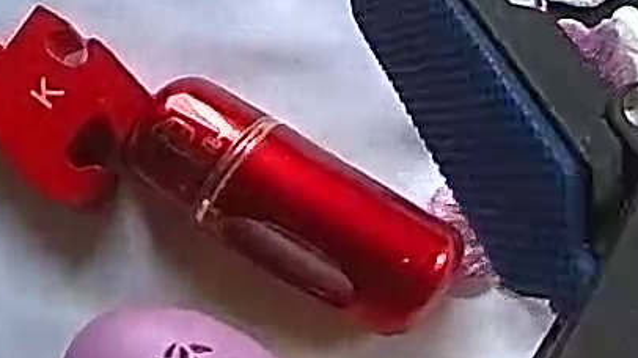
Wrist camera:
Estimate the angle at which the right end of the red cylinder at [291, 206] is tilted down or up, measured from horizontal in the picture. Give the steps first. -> Ends: right [440, 297]; left [144, 108]
Result: down by 33°
